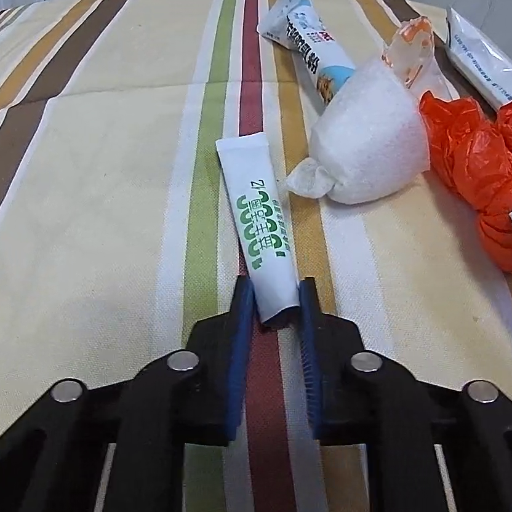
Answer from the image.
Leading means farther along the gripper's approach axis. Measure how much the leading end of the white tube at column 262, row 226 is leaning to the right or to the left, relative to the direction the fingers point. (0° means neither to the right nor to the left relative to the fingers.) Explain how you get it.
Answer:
Ends: upper column 240, row 134; lower column 284, row 317
Axis, lower to upper (right, down, forward): x=-0.18, y=-0.83, z=0.52
Fingers: x=0.04, y=-0.41, z=0.91
Result: 15 degrees to the left.
